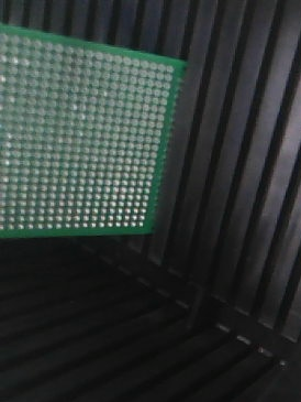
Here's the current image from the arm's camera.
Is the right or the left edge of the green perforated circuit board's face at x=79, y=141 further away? right
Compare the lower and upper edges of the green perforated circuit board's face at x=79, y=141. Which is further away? lower
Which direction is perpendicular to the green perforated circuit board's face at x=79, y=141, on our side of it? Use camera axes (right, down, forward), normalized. x=0.42, y=0.40, z=-0.81
